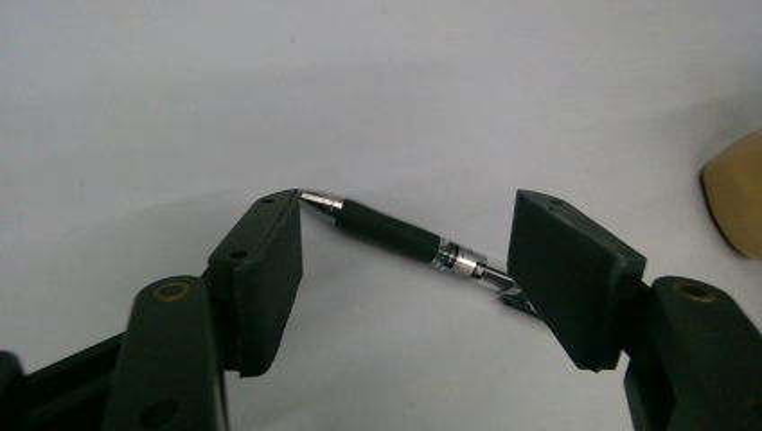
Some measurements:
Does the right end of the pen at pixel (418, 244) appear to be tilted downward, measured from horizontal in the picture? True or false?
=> true
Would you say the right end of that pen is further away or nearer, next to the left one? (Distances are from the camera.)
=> further away
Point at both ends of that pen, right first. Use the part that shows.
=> (545, 300) and (299, 193)
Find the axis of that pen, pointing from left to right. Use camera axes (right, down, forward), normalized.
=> (0.90, 0.40, 0.20)
